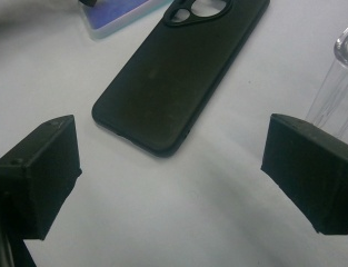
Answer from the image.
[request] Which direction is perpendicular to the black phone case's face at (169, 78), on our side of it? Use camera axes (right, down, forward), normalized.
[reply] [-0.21, -0.42, -0.88]
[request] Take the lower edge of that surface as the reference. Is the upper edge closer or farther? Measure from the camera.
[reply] Farther.
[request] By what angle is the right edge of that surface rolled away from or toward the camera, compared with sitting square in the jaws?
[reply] Toward by 17 degrees.
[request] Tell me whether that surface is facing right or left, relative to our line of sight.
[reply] Left.
